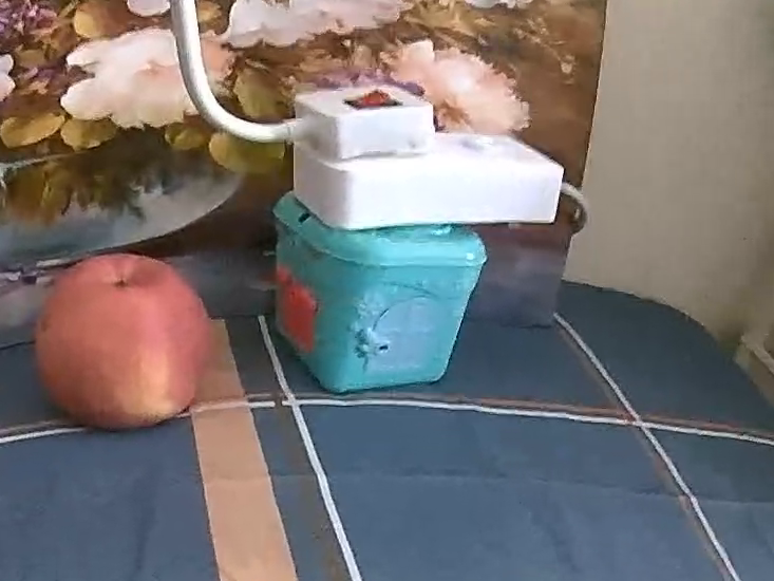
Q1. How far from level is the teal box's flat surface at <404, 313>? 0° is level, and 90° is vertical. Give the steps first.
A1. Normal (right, down, forward): x=0.44, y=0.50, z=-0.75
Up: x=0.18, y=-0.88, z=-0.44
Result: 89 degrees

